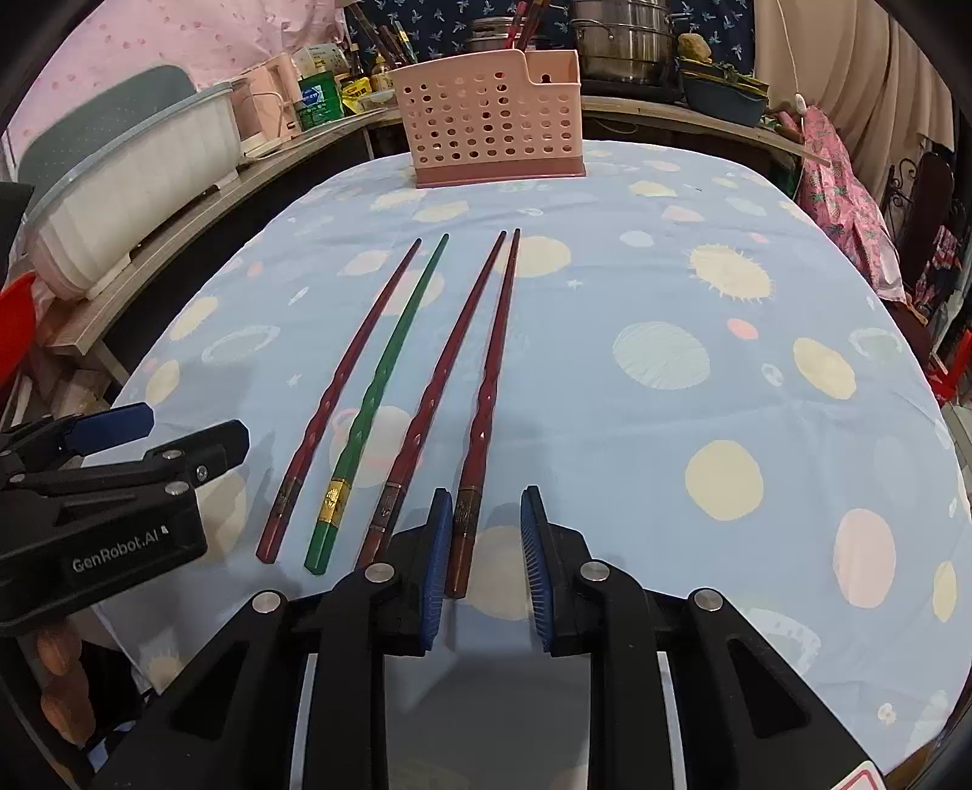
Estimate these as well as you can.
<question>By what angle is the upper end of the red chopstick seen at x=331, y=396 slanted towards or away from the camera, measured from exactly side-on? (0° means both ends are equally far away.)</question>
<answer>38° away</answer>
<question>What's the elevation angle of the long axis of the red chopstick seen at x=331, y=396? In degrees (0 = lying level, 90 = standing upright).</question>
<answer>0°</answer>
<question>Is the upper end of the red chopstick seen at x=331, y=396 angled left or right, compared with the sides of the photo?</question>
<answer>right</answer>
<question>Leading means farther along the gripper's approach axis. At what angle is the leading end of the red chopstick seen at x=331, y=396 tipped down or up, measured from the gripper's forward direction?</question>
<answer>39° up</answer>
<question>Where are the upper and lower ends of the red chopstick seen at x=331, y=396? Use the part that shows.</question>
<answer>x=420, y=239 and x=263, y=562</answer>
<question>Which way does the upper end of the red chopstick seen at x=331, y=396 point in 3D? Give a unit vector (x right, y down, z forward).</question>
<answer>[0.16, -0.77, 0.61]</answer>
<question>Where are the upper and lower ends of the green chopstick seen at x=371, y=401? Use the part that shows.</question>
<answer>x=447, y=233 and x=313, y=574</answer>
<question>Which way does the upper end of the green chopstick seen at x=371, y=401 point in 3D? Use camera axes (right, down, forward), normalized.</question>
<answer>[0.14, -0.77, 0.62]</answer>
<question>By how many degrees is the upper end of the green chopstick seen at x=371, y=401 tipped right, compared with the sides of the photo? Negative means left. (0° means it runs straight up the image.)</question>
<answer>22</answer>
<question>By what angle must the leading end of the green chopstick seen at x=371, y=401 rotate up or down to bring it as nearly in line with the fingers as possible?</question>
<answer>turn it 38° down</answer>
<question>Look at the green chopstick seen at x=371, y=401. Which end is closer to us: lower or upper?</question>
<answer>lower</answer>
